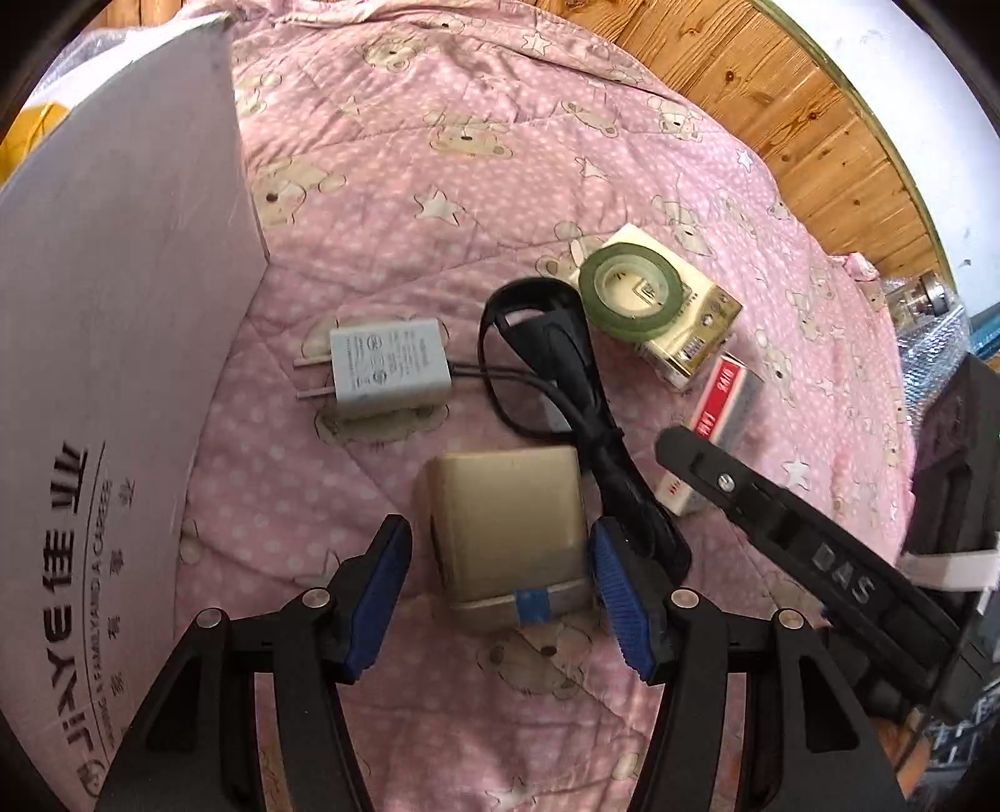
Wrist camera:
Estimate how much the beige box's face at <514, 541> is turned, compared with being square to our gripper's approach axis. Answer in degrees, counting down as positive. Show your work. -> Normal (right, down, forward): x=0.20, y=-0.18, z=-0.96
Fingers: x=-0.01, y=-0.22, z=0.98
Result: -24
